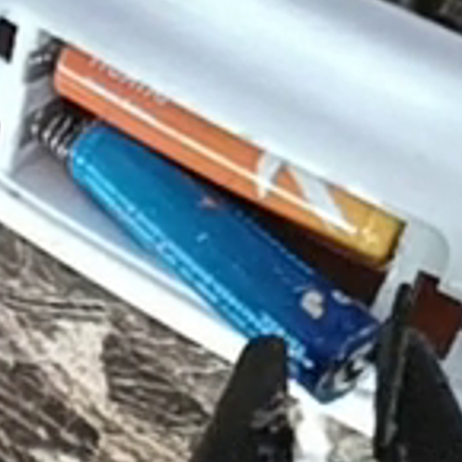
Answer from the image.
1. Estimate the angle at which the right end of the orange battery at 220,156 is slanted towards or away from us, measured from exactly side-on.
17° towards us
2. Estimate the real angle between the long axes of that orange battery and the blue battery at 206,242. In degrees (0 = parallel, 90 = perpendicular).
13°
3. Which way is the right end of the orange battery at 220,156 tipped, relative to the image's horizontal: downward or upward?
downward
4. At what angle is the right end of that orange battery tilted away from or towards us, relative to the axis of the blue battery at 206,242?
10° away from us
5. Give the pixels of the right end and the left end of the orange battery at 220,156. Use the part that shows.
395,245 and 49,60
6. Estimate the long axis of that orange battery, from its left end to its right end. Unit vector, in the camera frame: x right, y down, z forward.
(0.85, 0.47, -0.24)
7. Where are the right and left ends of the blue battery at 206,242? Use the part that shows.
368,365 and 49,113
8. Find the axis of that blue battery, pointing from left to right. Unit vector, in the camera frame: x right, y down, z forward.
(0.72, 0.56, -0.40)
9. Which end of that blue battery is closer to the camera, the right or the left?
the right end
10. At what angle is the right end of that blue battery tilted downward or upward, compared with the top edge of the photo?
38° downward
